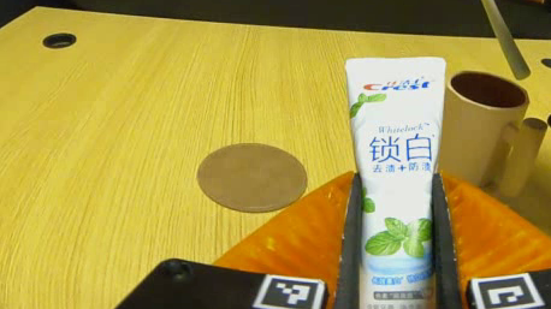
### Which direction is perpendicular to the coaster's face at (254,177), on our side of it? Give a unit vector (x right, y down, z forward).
[0.04, -0.73, -0.68]

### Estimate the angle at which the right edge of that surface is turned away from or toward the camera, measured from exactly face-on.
0 degrees

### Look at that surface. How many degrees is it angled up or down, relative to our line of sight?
up by 43 degrees

